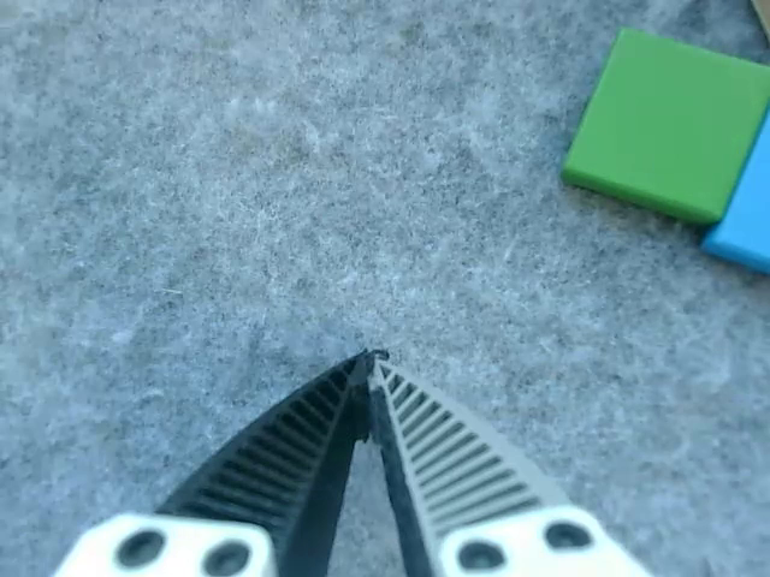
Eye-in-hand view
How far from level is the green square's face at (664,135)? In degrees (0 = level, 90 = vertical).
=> 2 degrees
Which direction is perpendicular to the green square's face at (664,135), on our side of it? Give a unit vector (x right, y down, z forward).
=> [-0.17, -0.07, -0.98]
